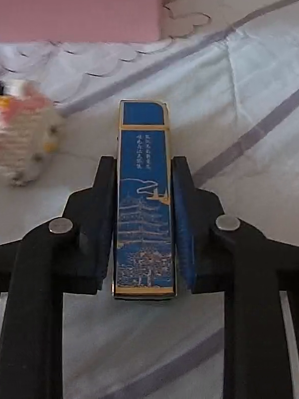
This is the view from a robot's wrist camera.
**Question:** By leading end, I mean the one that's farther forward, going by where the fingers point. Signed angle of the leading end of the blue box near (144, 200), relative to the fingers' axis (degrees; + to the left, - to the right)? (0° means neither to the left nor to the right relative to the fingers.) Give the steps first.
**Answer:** Ends: upper (143, 100); lower (144, 299)
Axis, lower to upper (right, down, forward): (-0.02, -0.91, 0.42)
Fingers: (-0.03, -0.57, 0.82)
Result: 0

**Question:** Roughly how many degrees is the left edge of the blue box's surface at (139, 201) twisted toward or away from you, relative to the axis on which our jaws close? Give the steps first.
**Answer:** Normal (right, down, forward): (0.05, -0.42, -0.90)
Line between the fingertips: (1.00, 0.00, 0.03)
Result: 2° toward

